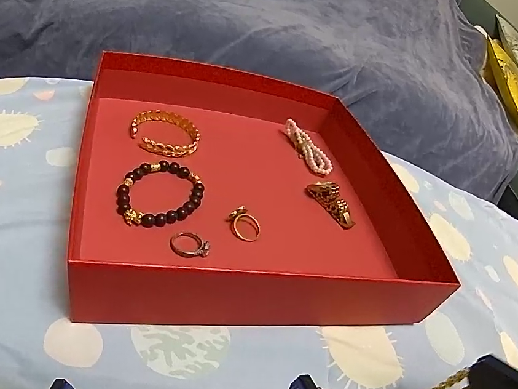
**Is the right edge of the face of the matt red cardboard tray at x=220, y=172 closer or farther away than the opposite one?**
Farther away

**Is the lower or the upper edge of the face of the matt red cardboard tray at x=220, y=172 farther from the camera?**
Upper

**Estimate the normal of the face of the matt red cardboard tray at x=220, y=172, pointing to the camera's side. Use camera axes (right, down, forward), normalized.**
x=0.36, y=-0.72, z=-0.59

